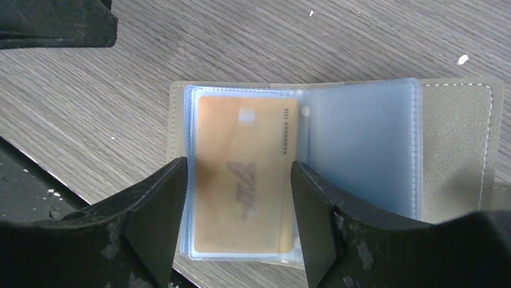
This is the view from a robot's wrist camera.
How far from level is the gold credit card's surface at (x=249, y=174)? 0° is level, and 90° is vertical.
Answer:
9°
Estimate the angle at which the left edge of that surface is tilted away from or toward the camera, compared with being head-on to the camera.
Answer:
Toward the camera by 1°
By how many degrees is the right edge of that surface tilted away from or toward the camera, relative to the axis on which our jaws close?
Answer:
Toward the camera by 1°
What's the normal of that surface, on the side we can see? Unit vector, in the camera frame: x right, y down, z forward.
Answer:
[0.04, 0.07, -1.00]
